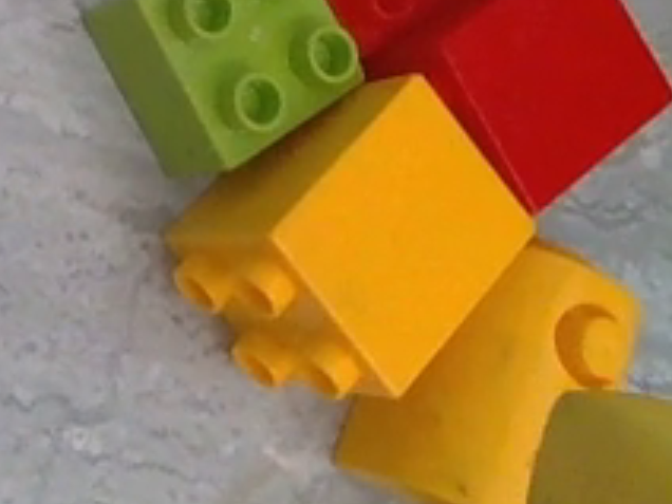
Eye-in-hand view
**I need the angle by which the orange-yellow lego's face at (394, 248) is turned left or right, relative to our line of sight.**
38 degrees right

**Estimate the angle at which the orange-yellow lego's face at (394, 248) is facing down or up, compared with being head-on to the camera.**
2 degrees up

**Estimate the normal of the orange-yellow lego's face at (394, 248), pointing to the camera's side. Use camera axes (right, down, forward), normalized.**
x=0.58, y=-0.02, z=-0.81

